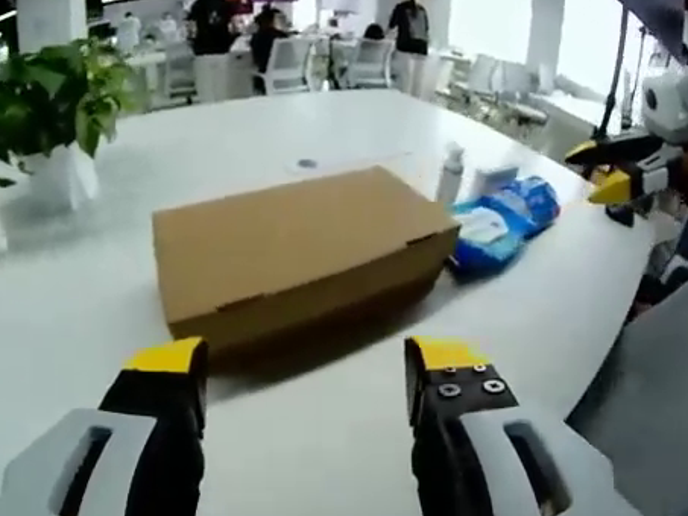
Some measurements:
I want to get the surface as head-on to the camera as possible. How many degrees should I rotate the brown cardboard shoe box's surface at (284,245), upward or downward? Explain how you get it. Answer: Normal (right, down, forward): x=0.09, y=-0.74, z=-0.67
Result: Turn it downward by 50°.
